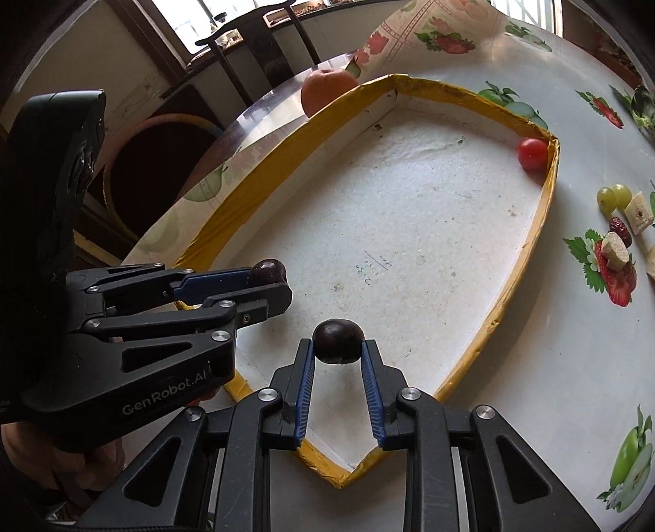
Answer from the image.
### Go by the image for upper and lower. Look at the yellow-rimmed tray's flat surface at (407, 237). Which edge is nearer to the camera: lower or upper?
lower

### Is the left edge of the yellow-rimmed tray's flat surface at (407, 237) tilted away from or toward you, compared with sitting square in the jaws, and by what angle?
17° away

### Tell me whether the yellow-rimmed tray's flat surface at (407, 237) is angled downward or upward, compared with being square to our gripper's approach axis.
up

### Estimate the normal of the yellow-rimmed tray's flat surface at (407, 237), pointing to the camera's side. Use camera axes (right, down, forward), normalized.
[-0.31, -0.41, -0.86]

